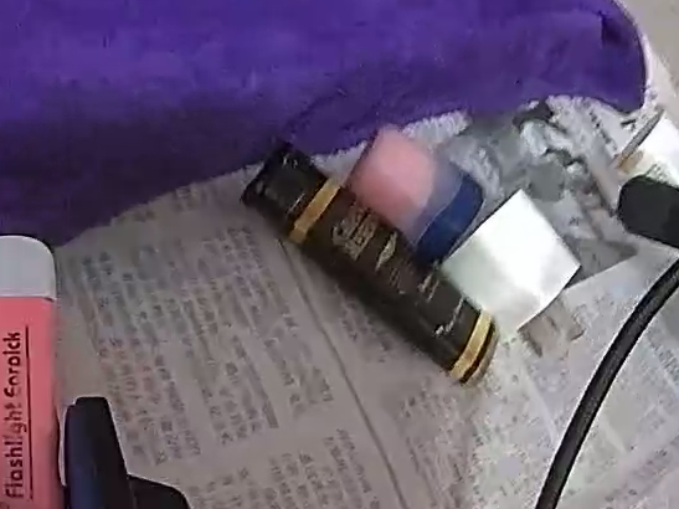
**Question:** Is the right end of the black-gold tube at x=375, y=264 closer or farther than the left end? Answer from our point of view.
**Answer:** Farther

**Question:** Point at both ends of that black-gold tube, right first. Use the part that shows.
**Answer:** x=482, y=368 and x=263, y=165

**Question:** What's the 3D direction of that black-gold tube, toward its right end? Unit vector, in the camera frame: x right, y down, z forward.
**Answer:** [0.75, 0.66, 0.09]

